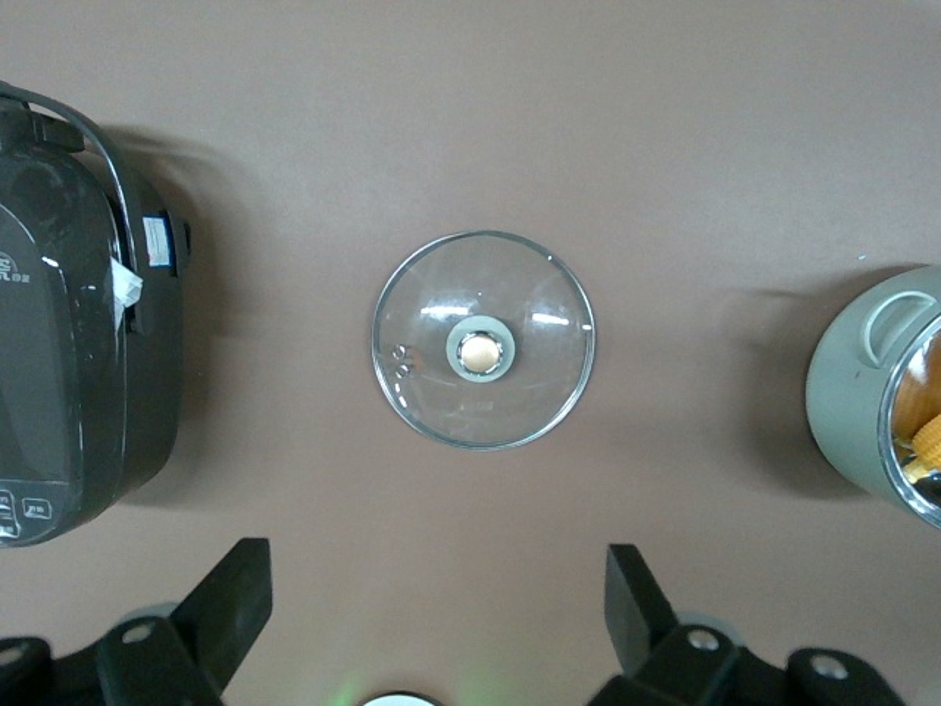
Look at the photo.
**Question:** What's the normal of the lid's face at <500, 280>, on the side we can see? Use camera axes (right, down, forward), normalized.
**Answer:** x=-0.04, y=0.16, z=-0.99

